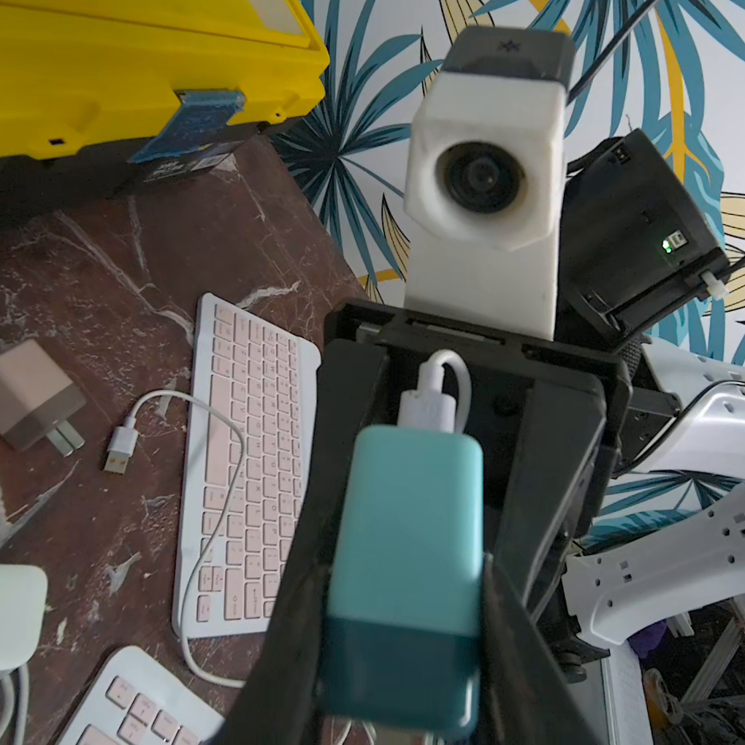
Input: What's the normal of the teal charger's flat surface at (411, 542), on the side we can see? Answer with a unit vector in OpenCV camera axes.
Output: x=-0.12, y=-0.42, z=-0.90
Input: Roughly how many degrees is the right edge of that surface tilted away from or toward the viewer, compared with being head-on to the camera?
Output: toward the viewer by 3 deg
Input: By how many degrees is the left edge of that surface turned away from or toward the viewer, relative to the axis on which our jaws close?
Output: away from the viewer by 4 deg
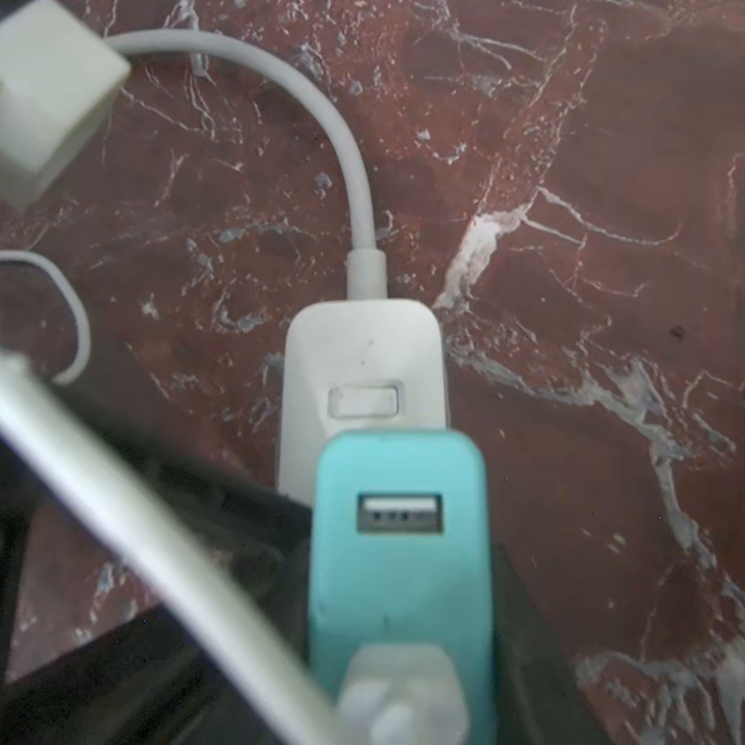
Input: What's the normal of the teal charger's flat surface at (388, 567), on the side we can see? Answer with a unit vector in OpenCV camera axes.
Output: x=-0.04, y=-0.15, z=-0.99
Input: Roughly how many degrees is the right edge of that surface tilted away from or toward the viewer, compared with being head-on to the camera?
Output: toward the viewer by 1 deg
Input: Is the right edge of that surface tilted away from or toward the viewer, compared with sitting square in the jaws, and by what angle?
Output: 0 deg
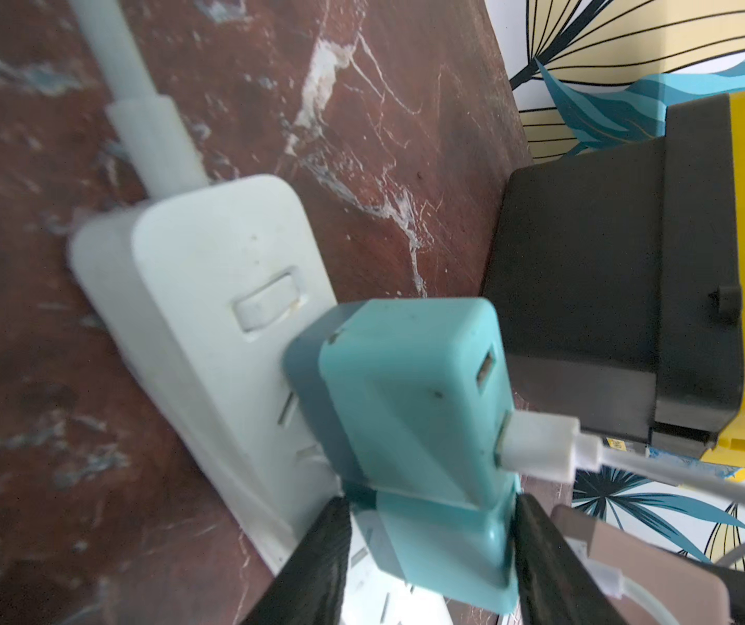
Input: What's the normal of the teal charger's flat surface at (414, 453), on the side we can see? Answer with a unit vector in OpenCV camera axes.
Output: x=-0.50, y=0.46, z=-0.73
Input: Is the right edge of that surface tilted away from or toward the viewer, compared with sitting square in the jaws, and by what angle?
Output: toward the viewer by 22 deg
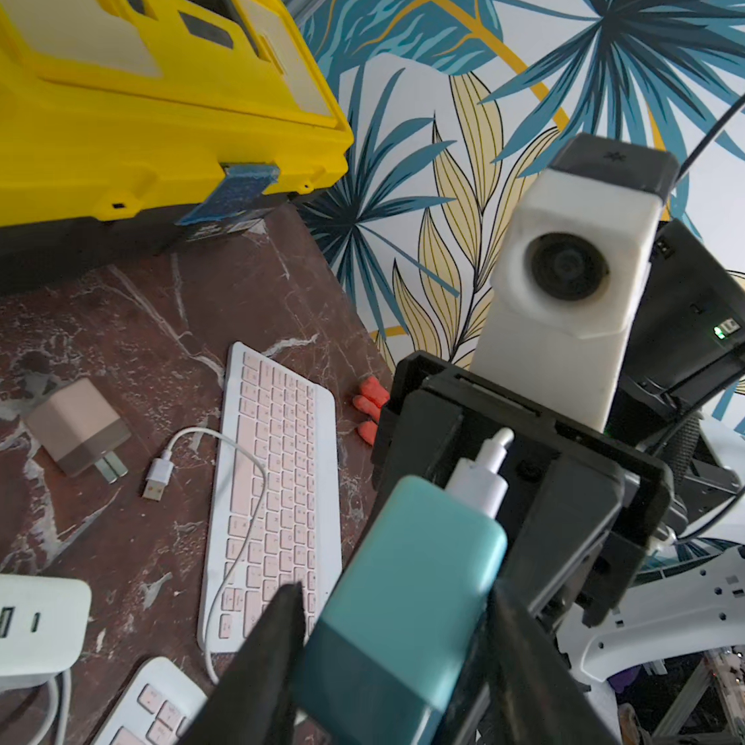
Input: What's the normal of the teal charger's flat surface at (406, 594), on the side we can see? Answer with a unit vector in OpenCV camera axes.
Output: x=0.03, y=-0.58, z=-0.81
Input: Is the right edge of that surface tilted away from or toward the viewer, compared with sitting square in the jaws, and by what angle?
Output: away from the viewer by 4 deg
